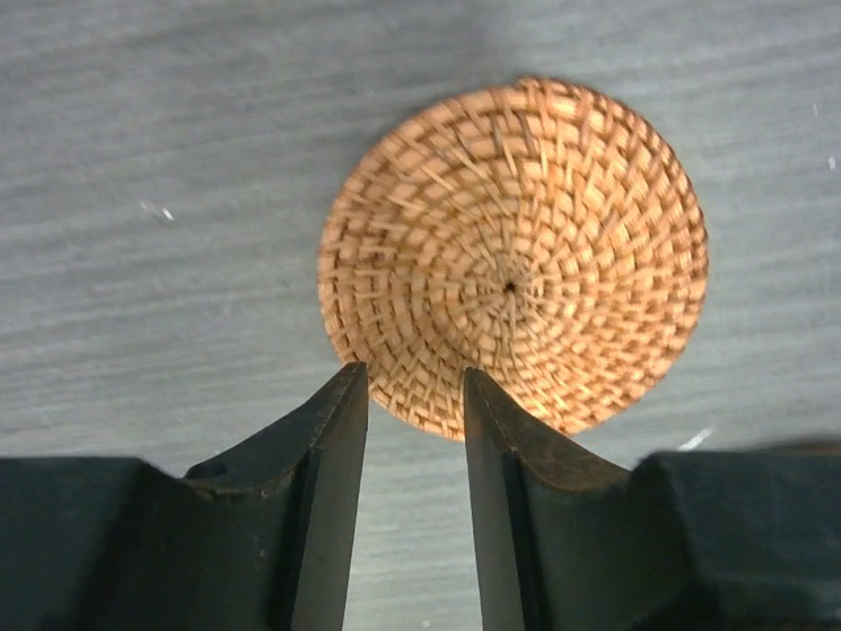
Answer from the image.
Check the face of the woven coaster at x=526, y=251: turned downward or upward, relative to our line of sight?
Downward
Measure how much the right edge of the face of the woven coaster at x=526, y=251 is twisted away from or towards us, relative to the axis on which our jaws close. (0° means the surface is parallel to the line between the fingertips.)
Towards us by 2°
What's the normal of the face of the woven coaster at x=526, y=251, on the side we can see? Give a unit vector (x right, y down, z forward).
(-0.04, 0.42, -0.91)
